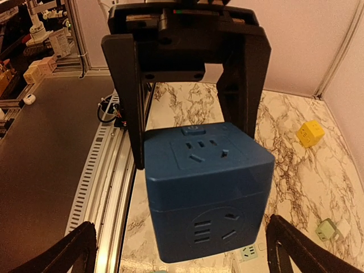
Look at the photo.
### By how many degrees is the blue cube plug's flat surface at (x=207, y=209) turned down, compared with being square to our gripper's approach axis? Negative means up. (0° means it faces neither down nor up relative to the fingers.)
-7

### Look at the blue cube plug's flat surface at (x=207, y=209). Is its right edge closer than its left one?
No.

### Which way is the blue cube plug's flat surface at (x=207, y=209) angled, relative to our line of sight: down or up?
Down.

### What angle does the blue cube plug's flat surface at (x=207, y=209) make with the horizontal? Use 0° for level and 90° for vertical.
57°.

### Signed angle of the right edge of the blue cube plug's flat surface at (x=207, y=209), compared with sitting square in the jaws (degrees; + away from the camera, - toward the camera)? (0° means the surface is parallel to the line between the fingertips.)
9

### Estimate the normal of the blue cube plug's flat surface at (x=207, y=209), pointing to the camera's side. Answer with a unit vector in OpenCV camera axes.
x=0.19, y=0.33, z=-0.93

